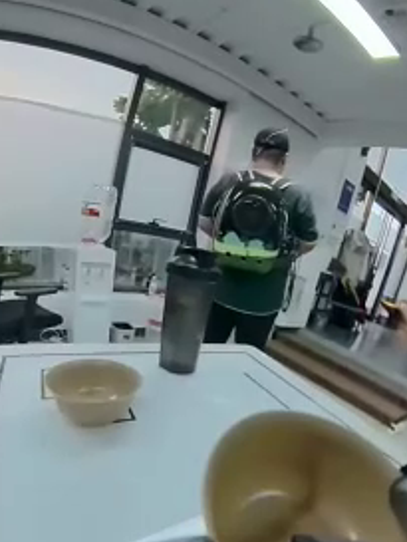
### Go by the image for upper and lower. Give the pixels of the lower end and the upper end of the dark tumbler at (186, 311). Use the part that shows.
(176, 372) and (198, 249)

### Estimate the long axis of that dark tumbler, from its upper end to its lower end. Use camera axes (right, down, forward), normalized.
x=-0.20, y=0.97, z=0.14

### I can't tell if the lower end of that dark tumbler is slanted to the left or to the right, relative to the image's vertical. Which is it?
to the left

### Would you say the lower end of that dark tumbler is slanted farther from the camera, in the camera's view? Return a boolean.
true

